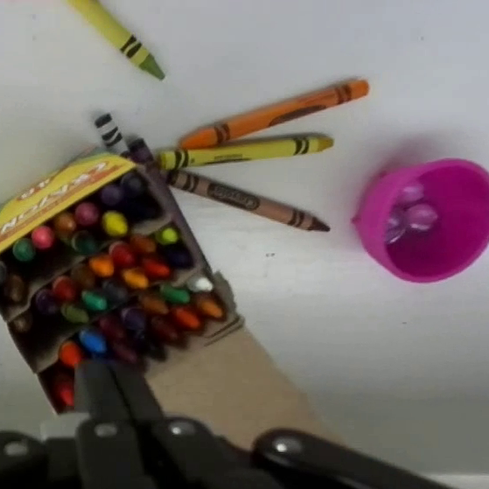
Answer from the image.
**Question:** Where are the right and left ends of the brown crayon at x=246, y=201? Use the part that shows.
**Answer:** x=329, y=229 and x=168, y=175

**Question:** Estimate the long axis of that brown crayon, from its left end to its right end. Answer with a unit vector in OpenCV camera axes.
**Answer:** x=0.83, y=0.30, z=0.47

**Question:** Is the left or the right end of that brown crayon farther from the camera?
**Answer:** Right

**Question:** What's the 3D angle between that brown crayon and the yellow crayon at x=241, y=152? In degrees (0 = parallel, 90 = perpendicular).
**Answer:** 24 deg

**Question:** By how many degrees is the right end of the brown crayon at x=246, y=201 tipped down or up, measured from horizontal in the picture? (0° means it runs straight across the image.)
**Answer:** Down by 18 deg

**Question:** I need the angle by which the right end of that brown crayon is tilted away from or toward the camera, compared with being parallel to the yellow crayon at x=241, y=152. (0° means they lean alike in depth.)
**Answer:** Away by 4 deg

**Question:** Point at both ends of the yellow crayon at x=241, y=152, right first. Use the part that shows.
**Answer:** x=332, y=141 and x=158, y=161

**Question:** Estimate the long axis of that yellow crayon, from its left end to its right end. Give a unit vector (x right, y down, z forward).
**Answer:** x=0.92, y=-0.09, z=0.38

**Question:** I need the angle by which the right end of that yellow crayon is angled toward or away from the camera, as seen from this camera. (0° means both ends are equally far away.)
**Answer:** Away by 23 deg

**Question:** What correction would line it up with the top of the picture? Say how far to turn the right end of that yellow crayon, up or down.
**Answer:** Turn it down by 6 deg

